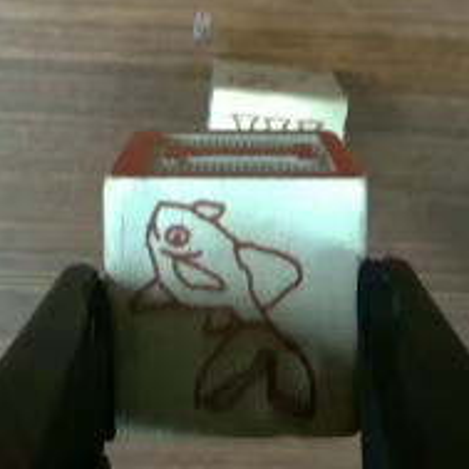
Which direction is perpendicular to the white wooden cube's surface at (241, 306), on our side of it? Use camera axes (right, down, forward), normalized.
x=-0.03, y=0.26, z=-0.97
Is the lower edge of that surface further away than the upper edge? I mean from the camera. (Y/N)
Y
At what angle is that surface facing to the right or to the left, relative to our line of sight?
2 degrees to the left
